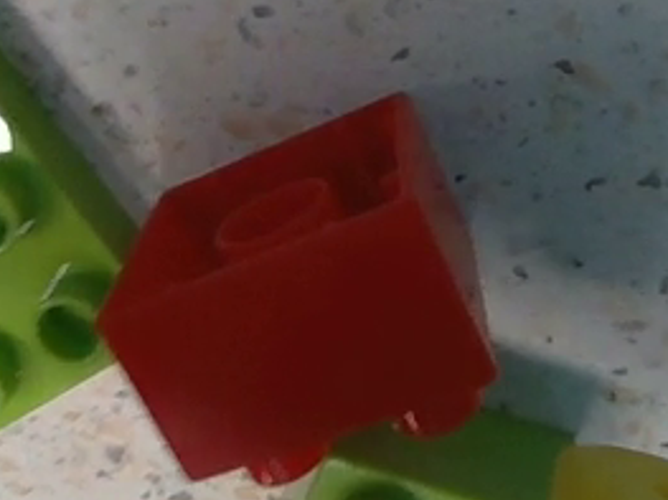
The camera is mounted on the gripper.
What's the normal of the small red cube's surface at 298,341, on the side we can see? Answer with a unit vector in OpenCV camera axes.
[-0.06, 0.41, -0.91]
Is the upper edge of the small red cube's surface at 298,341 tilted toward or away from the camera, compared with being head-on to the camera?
toward
